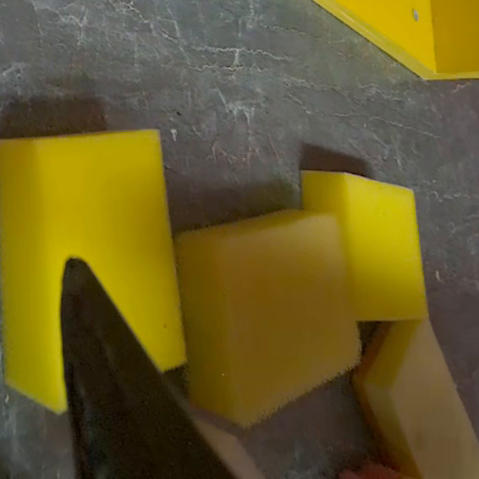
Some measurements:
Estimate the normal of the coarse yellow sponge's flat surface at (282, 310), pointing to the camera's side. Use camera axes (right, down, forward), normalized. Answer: x=0.82, y=0.07, z=-0.56
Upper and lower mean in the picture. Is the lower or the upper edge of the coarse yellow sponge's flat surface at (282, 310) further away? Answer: Lower.
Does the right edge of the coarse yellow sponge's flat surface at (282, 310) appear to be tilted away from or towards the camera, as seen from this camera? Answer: Away.
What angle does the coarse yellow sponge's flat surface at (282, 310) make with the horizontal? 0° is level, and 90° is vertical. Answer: 2 deg.
